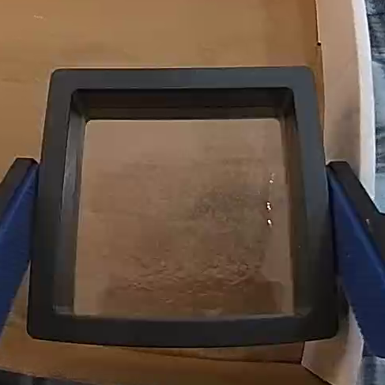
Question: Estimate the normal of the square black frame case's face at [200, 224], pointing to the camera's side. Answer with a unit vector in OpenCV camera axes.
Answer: [-0.06, -0.24, -0.97]

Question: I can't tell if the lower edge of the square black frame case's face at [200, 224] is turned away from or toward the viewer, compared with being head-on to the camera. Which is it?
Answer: Toward.

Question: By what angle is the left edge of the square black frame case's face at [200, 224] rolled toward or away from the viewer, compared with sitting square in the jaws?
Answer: Away by 6 degrees.

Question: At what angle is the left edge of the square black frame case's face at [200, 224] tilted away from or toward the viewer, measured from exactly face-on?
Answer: Away by 3 degrees.

